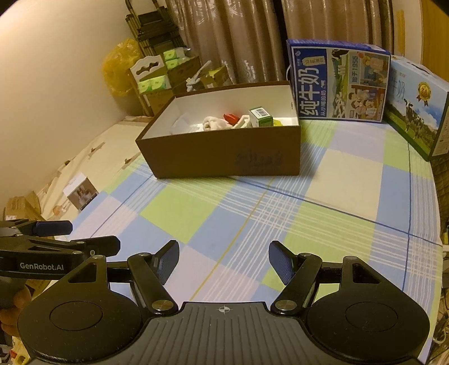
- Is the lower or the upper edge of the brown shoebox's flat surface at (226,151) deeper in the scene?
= Lower
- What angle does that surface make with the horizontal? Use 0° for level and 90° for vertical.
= 89°
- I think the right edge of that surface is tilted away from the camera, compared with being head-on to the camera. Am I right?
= No
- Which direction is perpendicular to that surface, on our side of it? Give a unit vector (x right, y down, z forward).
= [-0.18, 0.73, -0.66]
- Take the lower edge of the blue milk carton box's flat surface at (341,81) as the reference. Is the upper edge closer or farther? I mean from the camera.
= Closer
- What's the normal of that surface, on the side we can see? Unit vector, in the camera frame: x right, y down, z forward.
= [-0.21, 0.73, -0.65]
